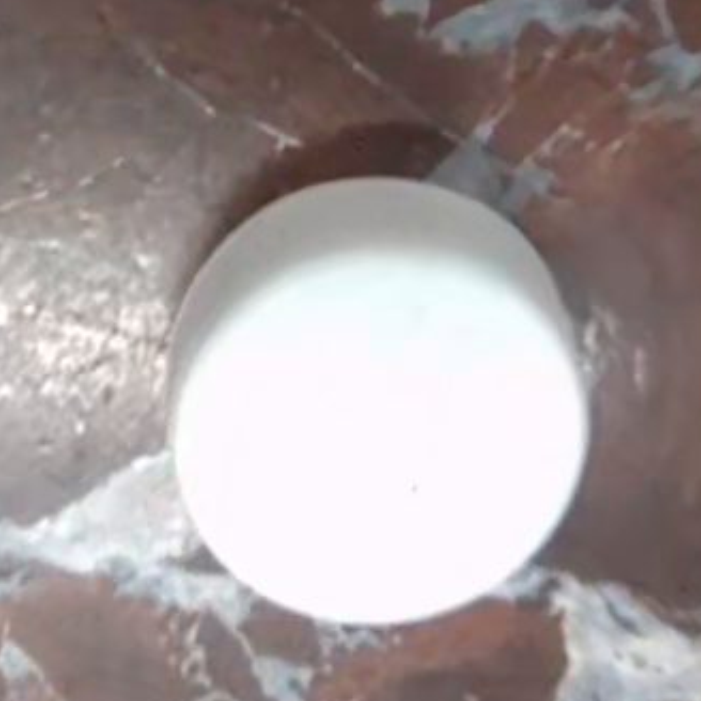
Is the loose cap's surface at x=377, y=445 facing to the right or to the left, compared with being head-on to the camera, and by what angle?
5° right

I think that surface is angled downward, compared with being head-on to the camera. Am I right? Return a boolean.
true

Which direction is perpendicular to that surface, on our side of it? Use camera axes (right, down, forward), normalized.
(0.06, 0.48, -0.88)

